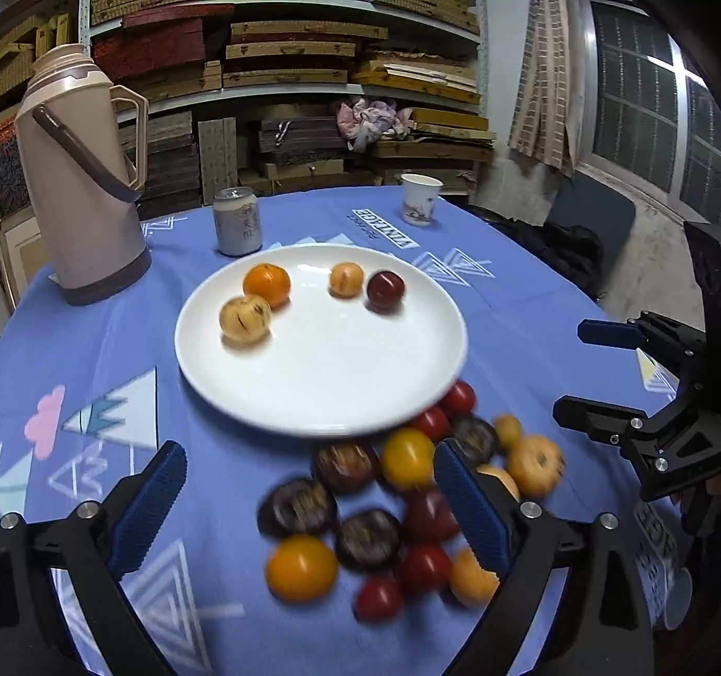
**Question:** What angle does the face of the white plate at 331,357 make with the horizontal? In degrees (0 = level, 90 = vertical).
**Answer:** 0°

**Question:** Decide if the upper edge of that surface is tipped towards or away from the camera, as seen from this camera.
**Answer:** away from the camera

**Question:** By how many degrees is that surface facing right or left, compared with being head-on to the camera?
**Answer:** 2° right

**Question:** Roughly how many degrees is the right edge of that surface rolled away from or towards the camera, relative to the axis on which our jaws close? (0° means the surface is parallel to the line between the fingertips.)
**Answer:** 2° towards the camera

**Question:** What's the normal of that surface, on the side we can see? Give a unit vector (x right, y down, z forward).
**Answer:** x=0.09, y=-0.75, z=-0.66

